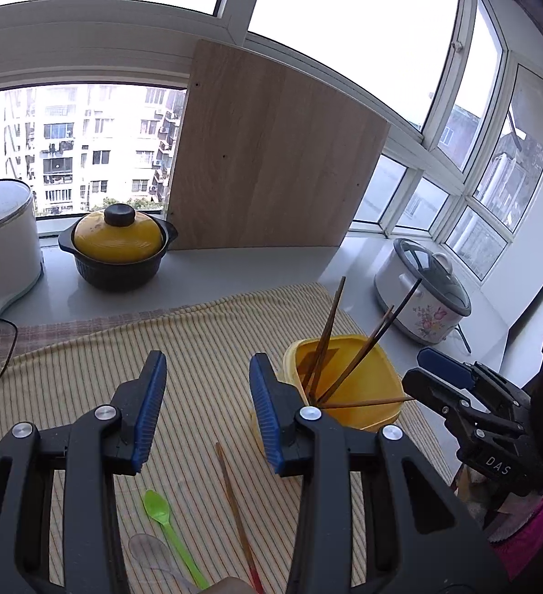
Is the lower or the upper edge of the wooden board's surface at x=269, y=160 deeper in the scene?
The lower edge
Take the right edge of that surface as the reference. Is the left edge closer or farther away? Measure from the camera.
Closer
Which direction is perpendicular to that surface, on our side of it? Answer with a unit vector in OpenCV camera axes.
(0.51, 0.67, -0.54)
